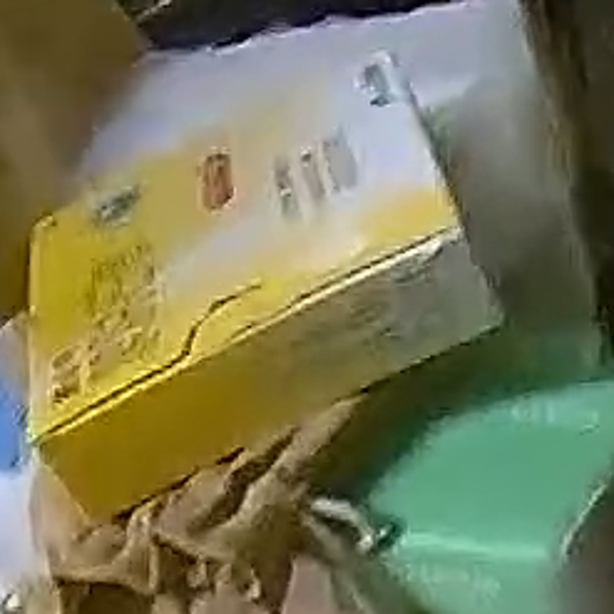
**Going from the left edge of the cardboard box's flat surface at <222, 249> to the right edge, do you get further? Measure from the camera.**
no

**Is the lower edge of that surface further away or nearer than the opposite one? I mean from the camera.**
nearer

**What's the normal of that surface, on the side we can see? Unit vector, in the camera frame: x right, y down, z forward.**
x=-0.42, y=-0.77, z=-0.49

